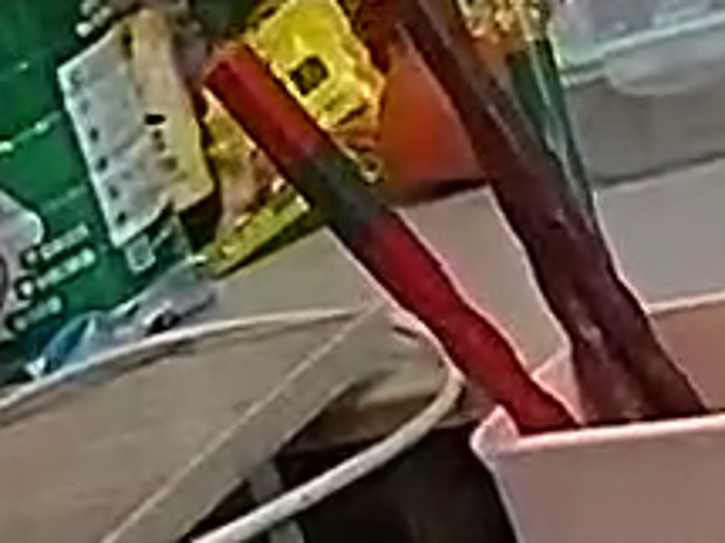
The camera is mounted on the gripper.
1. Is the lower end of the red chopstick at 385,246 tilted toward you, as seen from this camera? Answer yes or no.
no
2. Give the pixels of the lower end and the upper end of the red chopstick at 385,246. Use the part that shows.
558,442 and 216,49
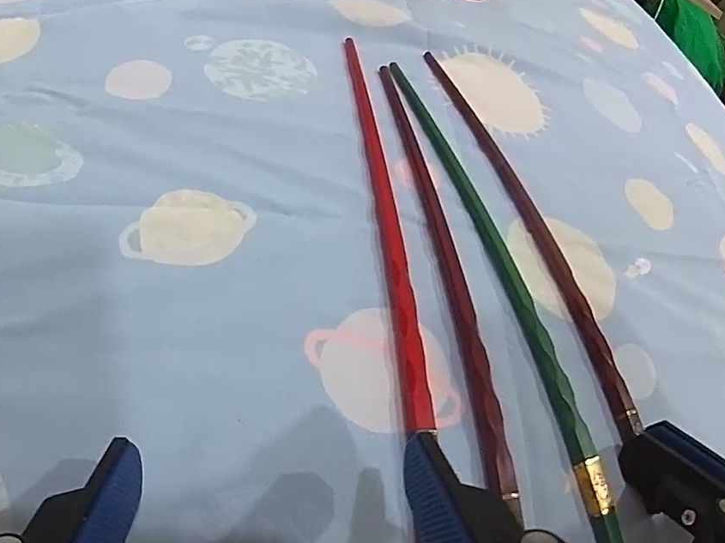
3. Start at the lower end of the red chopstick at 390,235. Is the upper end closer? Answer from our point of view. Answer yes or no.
no
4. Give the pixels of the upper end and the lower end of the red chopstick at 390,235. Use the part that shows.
348,39 and 419,433
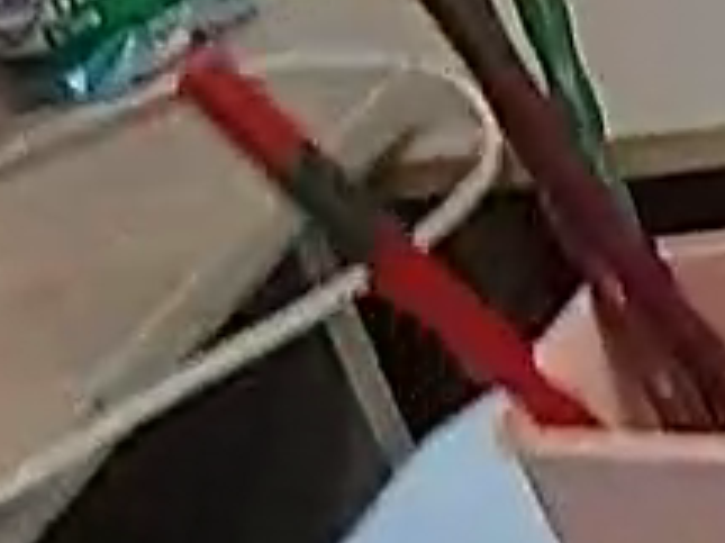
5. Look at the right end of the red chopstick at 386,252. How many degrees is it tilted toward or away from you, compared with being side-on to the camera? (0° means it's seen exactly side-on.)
away by 24°
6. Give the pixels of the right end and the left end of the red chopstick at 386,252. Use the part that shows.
592,445 and 187,54
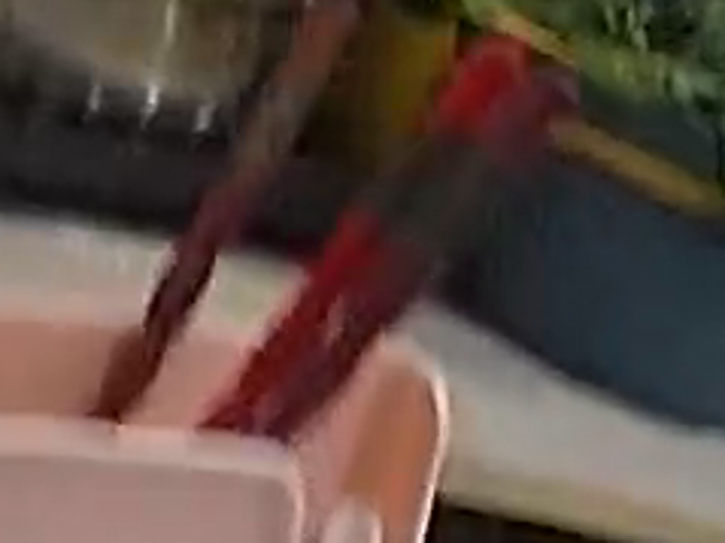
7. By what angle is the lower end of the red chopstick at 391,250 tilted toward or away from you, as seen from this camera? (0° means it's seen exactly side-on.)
toward by 3°
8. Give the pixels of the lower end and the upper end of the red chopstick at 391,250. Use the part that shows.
233,451 and 545,52
